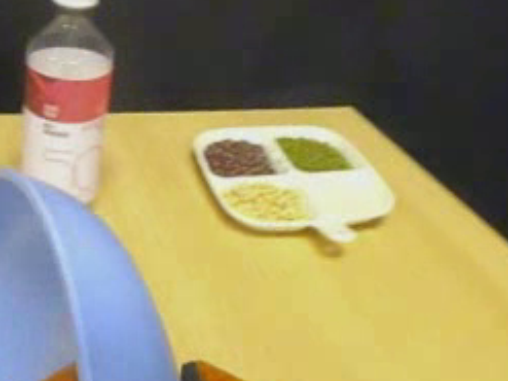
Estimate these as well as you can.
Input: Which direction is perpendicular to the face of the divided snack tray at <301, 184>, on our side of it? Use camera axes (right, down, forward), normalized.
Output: (0.16, -0.80, -0.58)
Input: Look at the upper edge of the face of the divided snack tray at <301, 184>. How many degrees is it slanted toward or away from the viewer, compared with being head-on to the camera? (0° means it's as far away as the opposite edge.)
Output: away by 55 degrees
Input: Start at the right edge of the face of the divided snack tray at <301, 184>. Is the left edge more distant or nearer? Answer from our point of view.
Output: nearer
